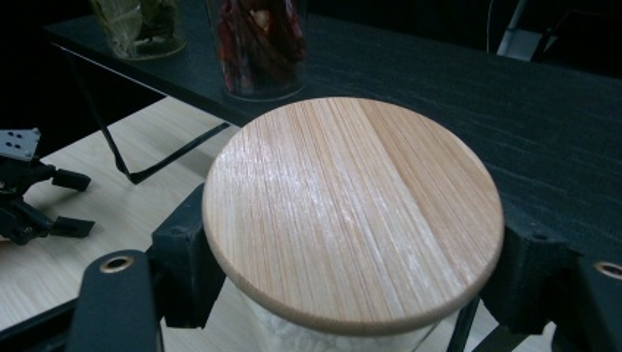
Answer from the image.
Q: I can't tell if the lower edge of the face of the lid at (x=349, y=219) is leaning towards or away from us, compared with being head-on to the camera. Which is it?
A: towards
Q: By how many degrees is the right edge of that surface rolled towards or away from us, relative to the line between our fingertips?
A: 0 degrees
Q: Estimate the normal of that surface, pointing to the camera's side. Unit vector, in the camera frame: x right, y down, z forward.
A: [0.02, -0.70, -0.71]
